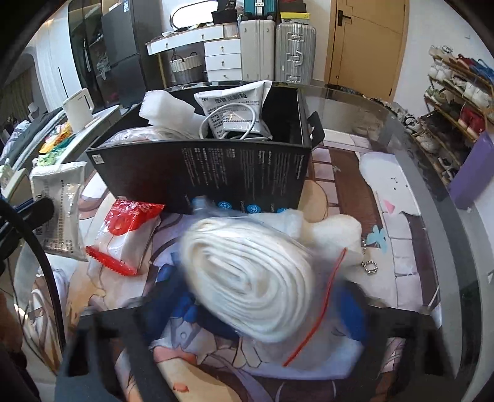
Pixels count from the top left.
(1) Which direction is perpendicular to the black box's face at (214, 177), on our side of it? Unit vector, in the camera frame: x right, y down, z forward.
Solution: [-0.17, 0.75, -0.64]
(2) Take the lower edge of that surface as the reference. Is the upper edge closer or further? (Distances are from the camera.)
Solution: closer
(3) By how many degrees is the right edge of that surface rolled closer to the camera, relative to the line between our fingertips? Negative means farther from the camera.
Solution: 8
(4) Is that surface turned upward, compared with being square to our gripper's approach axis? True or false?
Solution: false
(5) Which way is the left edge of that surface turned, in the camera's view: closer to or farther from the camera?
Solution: farther
